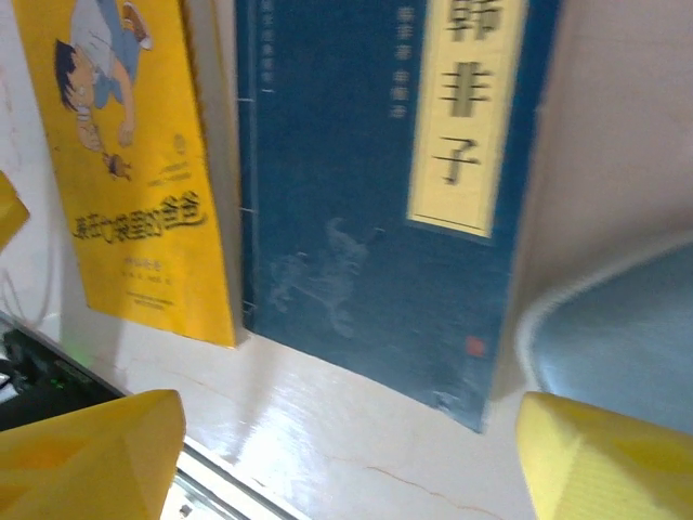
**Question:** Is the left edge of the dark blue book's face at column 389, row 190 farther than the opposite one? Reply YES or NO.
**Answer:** YES

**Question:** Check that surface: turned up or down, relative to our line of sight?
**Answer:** down

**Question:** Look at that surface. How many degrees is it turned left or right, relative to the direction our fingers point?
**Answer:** left by 33°

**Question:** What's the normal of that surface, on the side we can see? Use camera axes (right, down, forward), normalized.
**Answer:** [-0.54, 0.28, -0.80]

